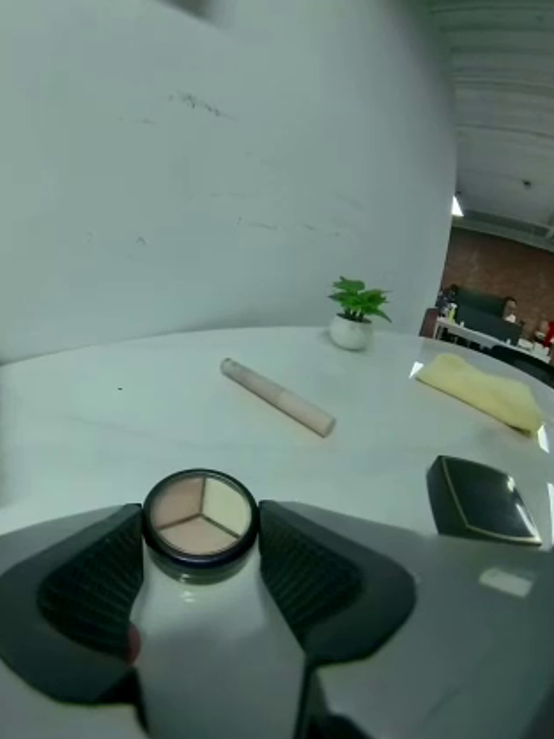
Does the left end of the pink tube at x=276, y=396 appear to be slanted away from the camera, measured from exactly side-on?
Yes
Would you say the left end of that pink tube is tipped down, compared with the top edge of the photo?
No
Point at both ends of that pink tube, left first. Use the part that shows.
x=221, y=363 and x=332, y=430
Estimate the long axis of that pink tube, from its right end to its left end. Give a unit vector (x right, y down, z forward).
[-0.74, -0.38, 0.56]
